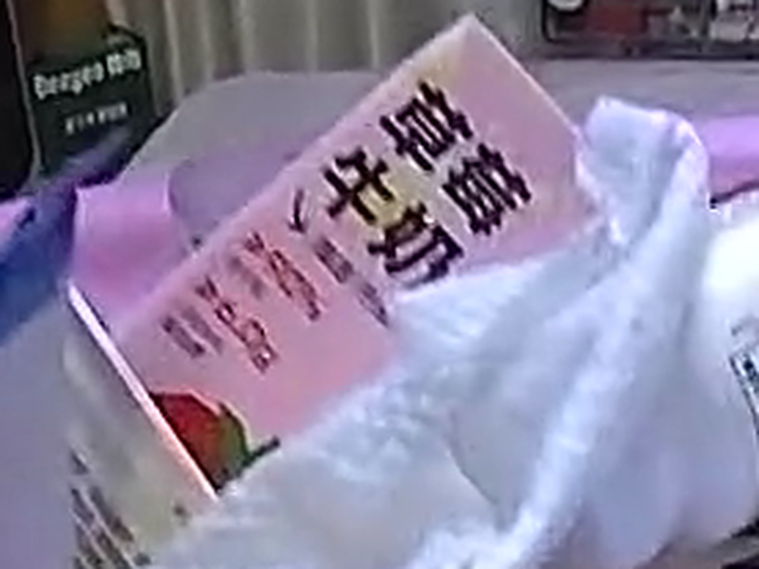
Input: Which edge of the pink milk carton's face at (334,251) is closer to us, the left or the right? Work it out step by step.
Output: Normal (right, down, forward): (0.20, -0.18, -0.96)
Result: the left edge
